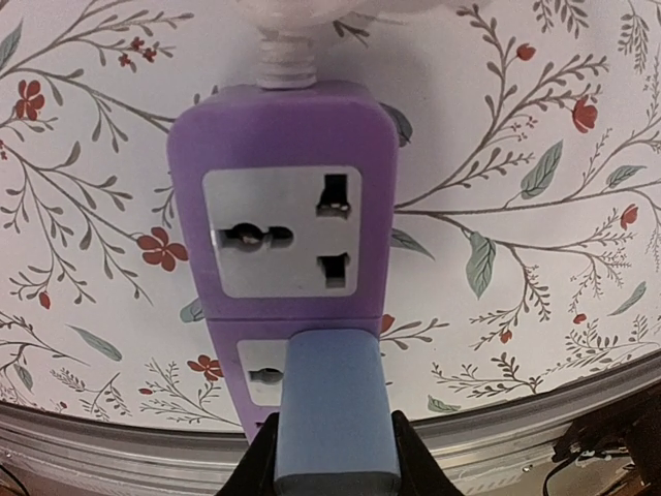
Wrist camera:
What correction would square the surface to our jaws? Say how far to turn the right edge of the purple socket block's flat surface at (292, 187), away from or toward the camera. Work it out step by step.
Normal (right, down, forward): x=0.06, y=0.53, z=-0.85
Line between the fingertips: x=1.00, y=-0.02, z=-0.01
Result: Turn it toward the camera by 3 degrees
